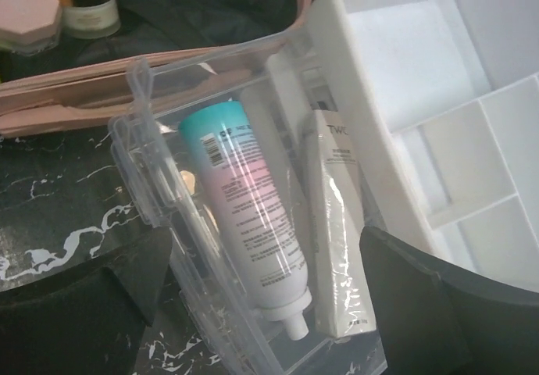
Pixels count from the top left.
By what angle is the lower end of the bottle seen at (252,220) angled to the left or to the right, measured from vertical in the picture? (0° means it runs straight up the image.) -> 21° right
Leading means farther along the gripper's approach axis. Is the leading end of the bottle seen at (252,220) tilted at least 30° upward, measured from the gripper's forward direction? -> Yes
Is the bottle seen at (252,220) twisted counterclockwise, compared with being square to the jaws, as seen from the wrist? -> Yes
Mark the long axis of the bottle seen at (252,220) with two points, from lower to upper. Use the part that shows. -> (298,339) and (208,106)
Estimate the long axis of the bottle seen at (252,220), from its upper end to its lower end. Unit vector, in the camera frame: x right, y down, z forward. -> x=0.36, y=0.93, z=0.03
